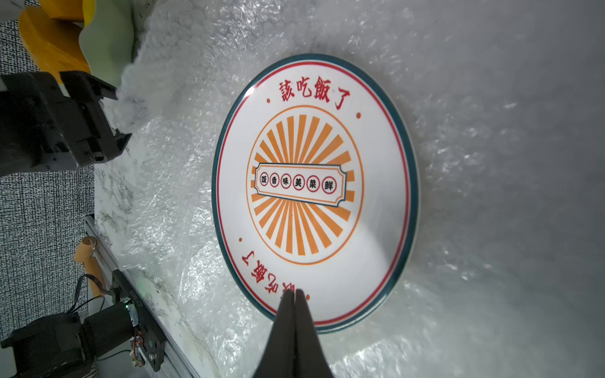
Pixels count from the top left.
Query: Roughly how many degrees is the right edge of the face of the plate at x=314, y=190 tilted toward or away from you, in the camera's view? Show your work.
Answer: Normal (right, down, forward): x=-0.55, y=0.07, z=-0.83
Result: 30° toward me
